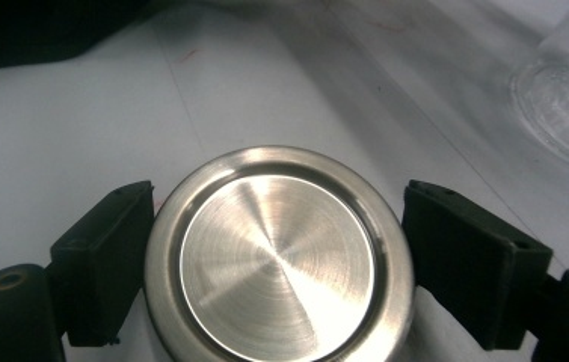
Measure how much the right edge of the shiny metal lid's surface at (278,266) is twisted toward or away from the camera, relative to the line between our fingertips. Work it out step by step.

Normal (right, down, forward): x=0.06, y=-0.51, z=-0.86
Line between the fingertips: x=0.99, y=0.01, z=0.12
Result: toward by 3 degrees

